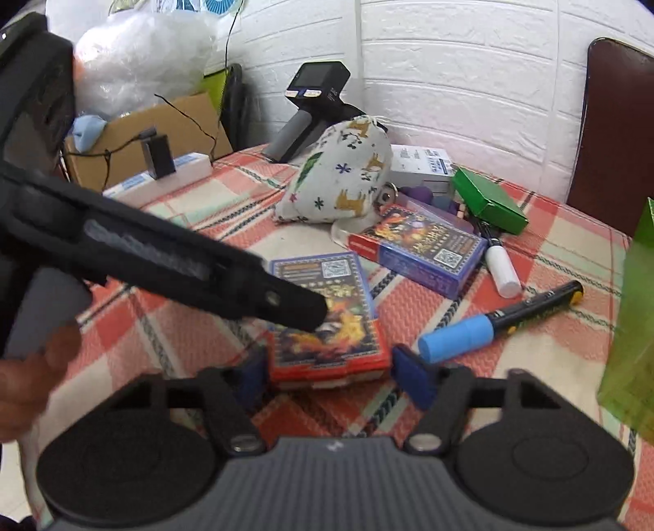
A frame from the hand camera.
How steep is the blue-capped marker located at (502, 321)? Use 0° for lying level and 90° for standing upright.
2°.
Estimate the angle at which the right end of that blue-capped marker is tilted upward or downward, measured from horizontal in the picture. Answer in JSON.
{"direction": "up", "degrees": 22}
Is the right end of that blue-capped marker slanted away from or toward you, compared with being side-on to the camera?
Away.
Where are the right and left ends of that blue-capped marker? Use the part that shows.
(582, 285) and (419, 352)
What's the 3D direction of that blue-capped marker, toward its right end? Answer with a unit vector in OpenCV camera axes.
(0.96, -0.22, 0.15)
